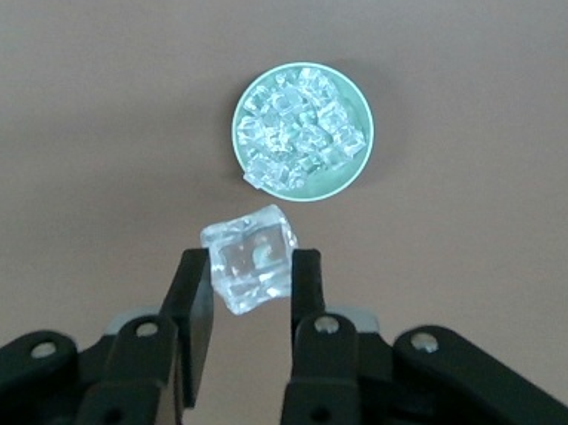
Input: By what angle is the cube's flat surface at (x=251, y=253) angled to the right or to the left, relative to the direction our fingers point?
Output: Right by 2 deg
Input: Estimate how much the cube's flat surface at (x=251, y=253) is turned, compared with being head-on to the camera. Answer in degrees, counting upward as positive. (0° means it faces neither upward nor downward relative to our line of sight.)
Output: -10
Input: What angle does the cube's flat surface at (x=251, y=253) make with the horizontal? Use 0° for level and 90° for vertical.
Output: 14 deg
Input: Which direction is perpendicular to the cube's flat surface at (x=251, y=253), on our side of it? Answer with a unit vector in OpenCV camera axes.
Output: [0.03, 0.10, -0.99]
